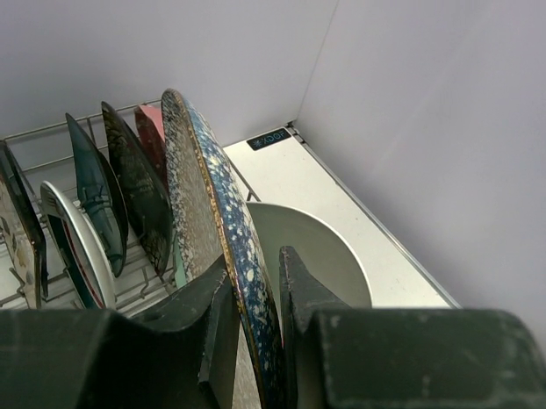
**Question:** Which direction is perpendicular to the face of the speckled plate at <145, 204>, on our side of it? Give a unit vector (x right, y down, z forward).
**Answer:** (-0.74, 0.29, -0.61)

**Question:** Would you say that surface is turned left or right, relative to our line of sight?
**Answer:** Left

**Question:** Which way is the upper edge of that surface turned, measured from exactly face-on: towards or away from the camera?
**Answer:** Towards

